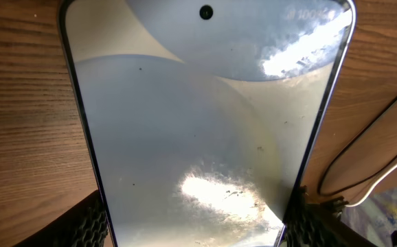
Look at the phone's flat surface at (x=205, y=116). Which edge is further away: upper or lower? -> Lower
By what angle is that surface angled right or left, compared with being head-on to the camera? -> 3° right
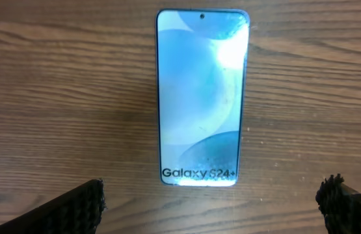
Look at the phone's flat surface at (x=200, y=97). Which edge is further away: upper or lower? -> Lower
